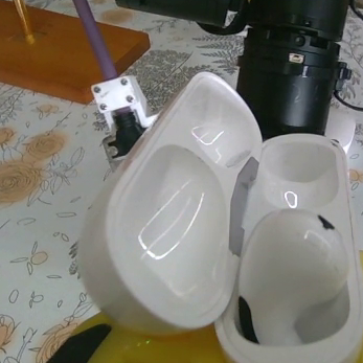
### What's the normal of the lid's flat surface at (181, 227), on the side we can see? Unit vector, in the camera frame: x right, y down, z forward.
(0.59, -0.53, -0.61)

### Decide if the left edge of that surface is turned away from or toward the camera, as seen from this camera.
toward

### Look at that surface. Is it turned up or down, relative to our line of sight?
up

